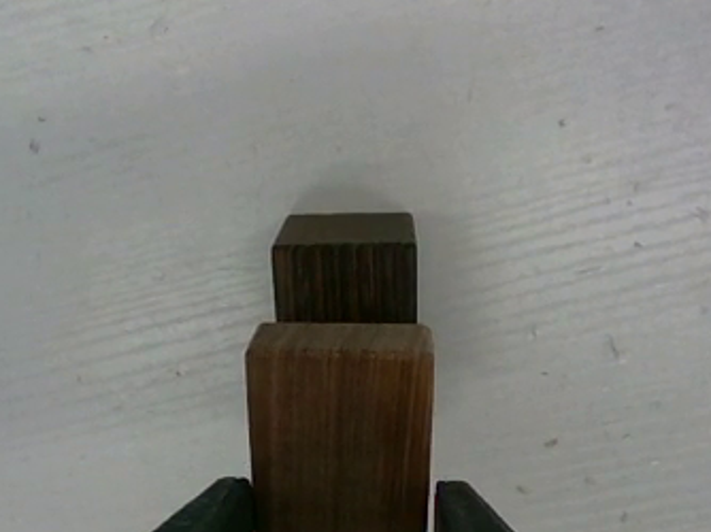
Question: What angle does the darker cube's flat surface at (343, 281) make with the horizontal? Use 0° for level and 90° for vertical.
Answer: 4 deg

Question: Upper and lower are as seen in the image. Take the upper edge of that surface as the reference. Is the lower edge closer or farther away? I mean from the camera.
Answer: Farther away

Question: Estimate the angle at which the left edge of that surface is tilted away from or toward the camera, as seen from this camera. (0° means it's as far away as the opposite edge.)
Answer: 5 deg away

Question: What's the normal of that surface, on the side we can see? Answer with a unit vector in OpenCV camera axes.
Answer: x=-0.07, y=0.19, z=-0.98

